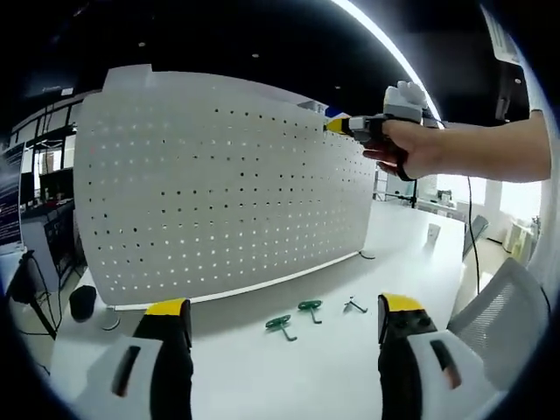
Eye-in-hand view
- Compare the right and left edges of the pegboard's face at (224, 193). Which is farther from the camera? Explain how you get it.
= Normal (right, down, forward): x=0.53, y=0.21, z=-0.82
Result: right
